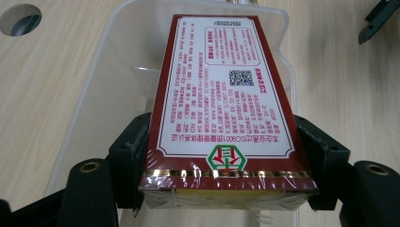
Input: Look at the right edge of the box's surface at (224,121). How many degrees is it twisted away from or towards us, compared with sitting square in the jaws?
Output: 0 degrees.
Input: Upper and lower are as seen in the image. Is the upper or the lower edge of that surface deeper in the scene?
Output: The upper edge.
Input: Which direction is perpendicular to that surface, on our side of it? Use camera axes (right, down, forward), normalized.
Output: x=0.00, y=-0.57, z=-0.82
